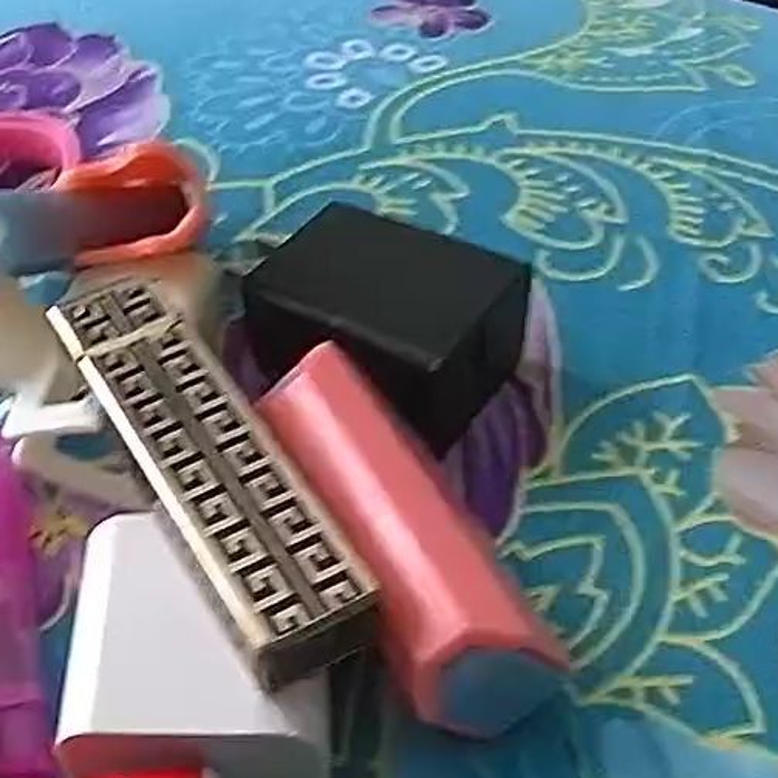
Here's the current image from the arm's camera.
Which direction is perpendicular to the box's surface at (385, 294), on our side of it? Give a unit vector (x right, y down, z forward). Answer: [-0.05, -0.69, -0.72]
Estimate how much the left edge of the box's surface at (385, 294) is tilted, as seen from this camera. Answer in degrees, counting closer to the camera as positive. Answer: -5
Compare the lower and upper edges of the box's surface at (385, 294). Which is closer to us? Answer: lower
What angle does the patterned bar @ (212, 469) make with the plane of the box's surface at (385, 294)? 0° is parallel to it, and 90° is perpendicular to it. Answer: 5 degrees
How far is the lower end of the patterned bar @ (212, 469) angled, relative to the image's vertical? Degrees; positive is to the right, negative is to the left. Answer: 33
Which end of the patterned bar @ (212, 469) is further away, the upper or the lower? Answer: upper
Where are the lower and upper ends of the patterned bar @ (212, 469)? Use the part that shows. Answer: (339, 666) and (85, 272)
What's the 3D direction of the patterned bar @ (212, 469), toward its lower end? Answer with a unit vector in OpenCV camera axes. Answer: [0.54, 0.65, -0.53]
